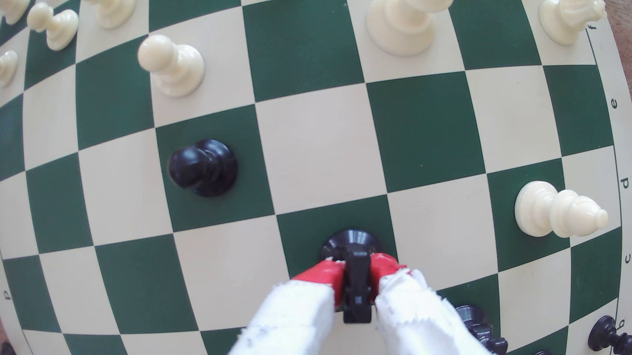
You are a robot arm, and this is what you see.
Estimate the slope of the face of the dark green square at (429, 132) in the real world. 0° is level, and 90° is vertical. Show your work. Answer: Normal (right, down, forward): (0.01, 0.01, -1.00)
Up: (0.01, 0.01, -1.00)
Result: 0 degrees
